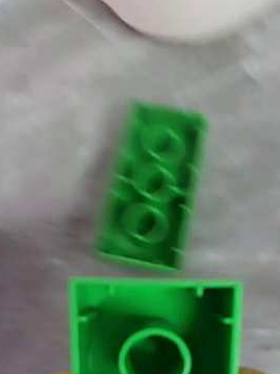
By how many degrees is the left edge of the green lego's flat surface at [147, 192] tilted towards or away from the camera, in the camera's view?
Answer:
1 degree away
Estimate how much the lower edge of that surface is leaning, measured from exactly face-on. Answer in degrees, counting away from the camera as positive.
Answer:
-15
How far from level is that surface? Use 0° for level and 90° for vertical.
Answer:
3 degrees
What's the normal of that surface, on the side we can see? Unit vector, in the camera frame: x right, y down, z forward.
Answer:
[-0.03, -0.27, -0.96]
